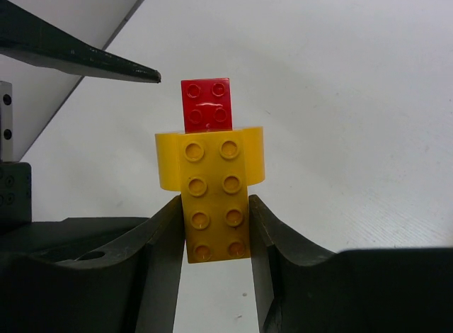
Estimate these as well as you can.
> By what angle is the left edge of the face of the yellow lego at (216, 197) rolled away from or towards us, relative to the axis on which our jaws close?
4° towards us.
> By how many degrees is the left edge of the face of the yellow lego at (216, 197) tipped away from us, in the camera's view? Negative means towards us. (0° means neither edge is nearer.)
-1
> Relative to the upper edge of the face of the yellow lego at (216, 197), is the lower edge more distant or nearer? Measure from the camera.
More distant.
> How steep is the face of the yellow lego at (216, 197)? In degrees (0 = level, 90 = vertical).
32°.
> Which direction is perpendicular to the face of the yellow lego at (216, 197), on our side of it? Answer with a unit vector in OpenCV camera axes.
(0.06, 0.09, -0.99)
